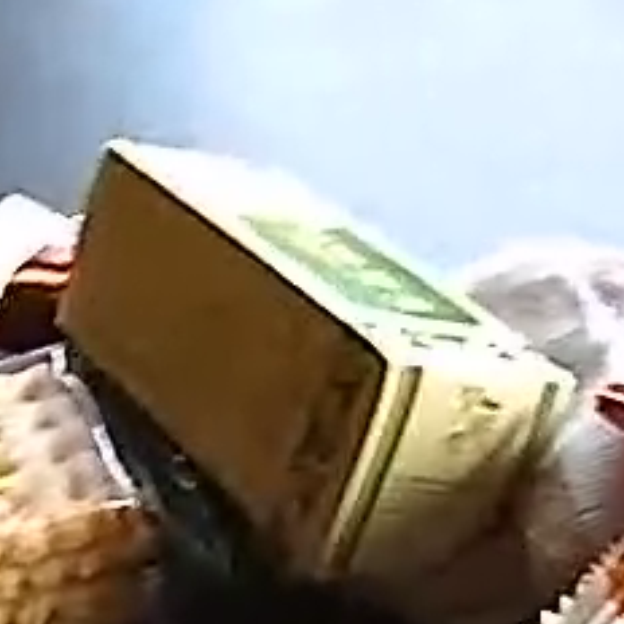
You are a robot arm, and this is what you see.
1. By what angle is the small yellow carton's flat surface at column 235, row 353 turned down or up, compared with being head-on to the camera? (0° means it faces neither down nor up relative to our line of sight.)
7° up
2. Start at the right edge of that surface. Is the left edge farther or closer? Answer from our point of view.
farther
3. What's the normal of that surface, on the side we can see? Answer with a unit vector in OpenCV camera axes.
(-0.78, -0.09, -0.62)
